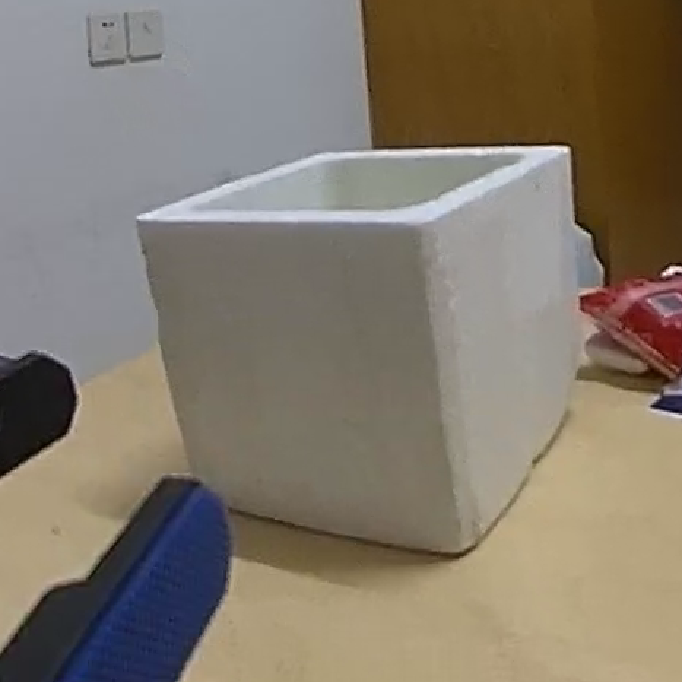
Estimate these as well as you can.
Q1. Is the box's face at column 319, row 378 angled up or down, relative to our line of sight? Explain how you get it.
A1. Normal (right, down, forward): [-0.54, 0.36, -0.76]
Result: Down

